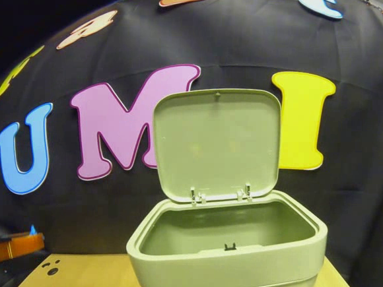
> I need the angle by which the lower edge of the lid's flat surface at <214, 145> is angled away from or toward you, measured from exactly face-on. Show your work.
Normal (right, down, forward): x=-0.09, y=0.08, z=-0.99
Result: 5° away from me
